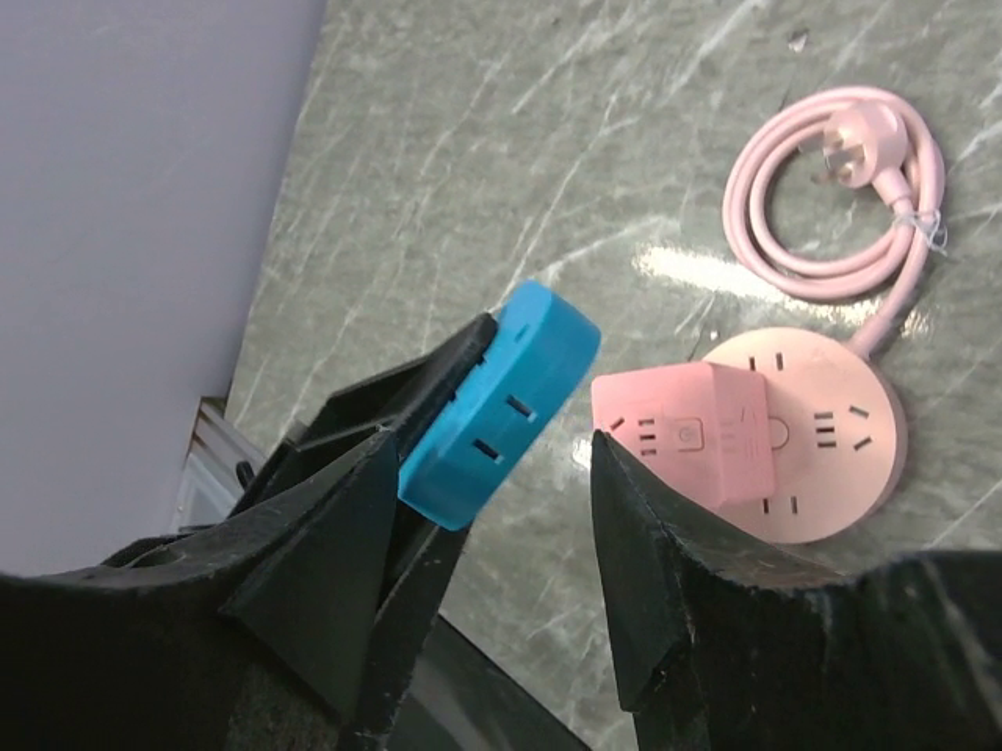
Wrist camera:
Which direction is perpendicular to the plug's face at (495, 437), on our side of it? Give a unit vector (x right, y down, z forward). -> (0.06, 0.30, -0.95)
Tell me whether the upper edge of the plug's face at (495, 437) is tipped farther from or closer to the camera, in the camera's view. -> Closer
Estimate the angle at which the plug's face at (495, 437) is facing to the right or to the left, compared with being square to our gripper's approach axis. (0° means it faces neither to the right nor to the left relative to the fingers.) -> 6° right
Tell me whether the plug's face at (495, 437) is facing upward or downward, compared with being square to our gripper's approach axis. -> Up
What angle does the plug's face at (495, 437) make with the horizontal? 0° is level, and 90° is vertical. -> 49°
